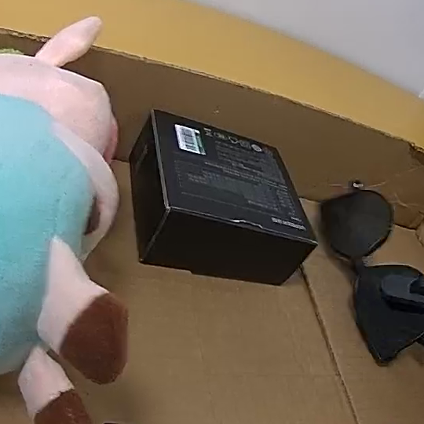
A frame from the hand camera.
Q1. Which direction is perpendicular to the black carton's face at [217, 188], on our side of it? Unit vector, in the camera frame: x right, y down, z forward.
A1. x=0.43, y=-0.68, z=-0.60

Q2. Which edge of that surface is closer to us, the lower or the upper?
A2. Lower

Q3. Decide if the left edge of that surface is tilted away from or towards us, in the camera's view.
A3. Towards

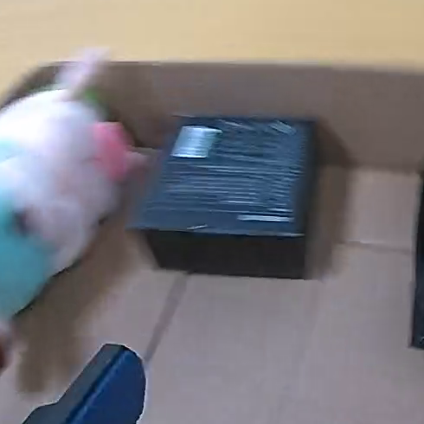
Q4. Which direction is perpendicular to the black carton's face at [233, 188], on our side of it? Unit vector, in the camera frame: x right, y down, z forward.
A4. x=-0.21, y=-0.62, z=-0.76

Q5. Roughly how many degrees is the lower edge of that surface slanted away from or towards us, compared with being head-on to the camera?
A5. Towards by 42 degrees

